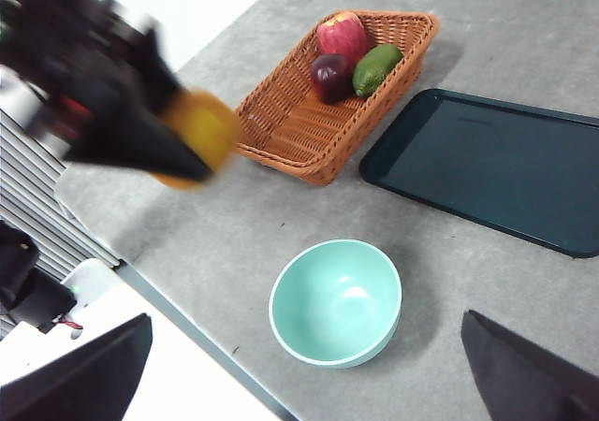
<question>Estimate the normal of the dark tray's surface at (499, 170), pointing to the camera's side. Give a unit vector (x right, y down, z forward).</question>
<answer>x=-0.35, y=-0.60, z=-0.72</answer>
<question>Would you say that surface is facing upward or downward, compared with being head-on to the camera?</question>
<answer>up</answer>
